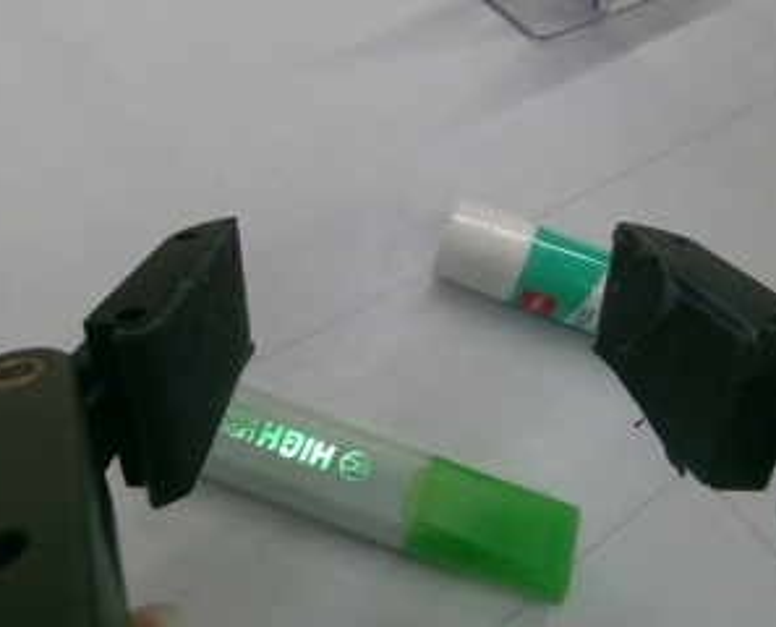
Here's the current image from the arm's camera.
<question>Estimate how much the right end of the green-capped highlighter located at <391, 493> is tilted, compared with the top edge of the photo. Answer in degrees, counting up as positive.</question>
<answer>-21</answer>
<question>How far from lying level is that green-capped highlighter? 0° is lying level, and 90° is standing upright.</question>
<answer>2°.</answer>
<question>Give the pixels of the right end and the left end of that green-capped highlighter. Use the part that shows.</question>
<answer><573, 563> and <221, 426></answer>
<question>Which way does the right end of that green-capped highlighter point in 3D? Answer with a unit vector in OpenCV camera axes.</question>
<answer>(0.94, 0.32, -0.14)</answer>
